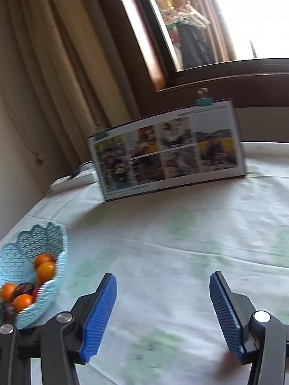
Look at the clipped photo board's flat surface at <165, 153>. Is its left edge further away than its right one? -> Yep
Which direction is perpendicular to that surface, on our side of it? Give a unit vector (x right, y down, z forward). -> [-0.30, 0.25, -0.92]
